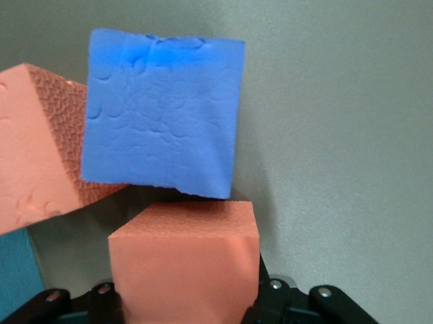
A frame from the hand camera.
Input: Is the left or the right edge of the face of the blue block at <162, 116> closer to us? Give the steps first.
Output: Normal (right, down, forward): [-0.07, 0.06, -1.00]
Result: Right.
